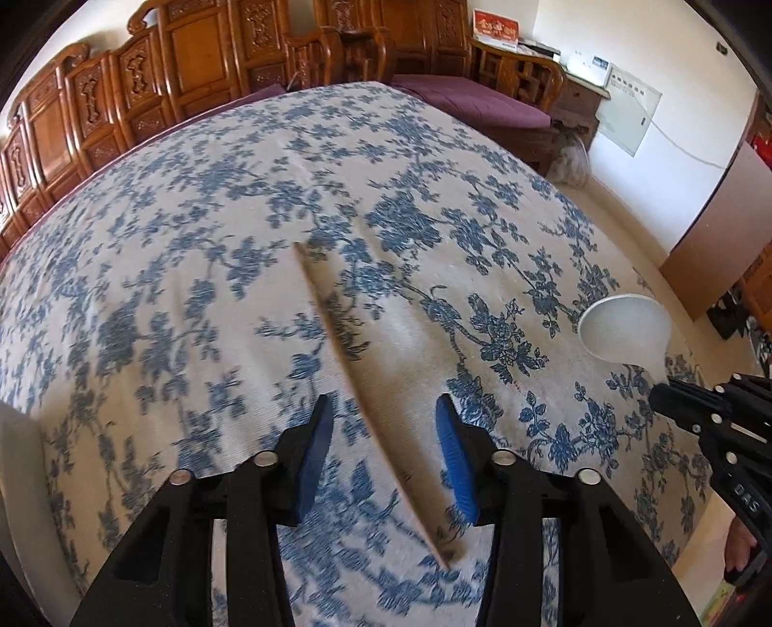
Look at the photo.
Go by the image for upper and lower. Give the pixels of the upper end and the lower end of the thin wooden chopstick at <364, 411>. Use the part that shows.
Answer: <295, 242> and <446, 571>
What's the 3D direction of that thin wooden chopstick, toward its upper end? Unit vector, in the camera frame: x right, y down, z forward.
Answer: [-0.42, -0.77, 0.48]
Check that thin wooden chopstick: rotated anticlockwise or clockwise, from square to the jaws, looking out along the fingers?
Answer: anticlockwise
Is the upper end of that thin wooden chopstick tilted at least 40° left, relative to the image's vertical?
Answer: nope
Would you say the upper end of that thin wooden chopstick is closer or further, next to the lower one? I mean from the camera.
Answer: further
